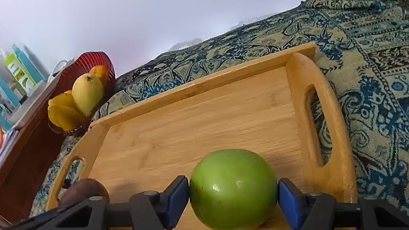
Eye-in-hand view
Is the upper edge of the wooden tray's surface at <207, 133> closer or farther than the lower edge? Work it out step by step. Normal (right, down, forward): x=-0.47, y=-0.67, z=-0.57
Result: Farther
